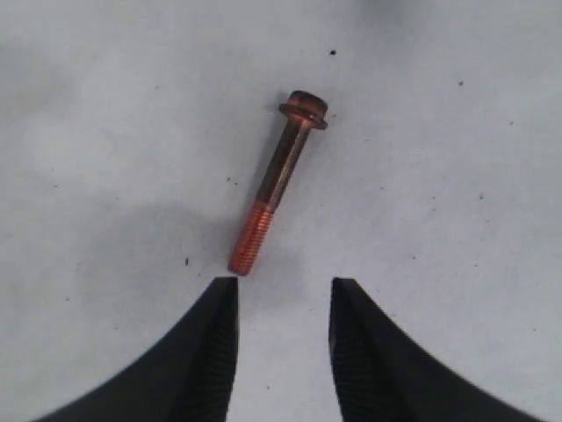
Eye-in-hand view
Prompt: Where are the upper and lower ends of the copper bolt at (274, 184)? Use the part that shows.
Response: (314, 94) and (235, 273)

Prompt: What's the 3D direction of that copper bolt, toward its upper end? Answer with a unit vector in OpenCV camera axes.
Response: [0.40, -0.92, -0.02]

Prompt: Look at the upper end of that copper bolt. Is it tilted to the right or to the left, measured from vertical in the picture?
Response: right

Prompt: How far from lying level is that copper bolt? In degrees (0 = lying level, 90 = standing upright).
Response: 2°

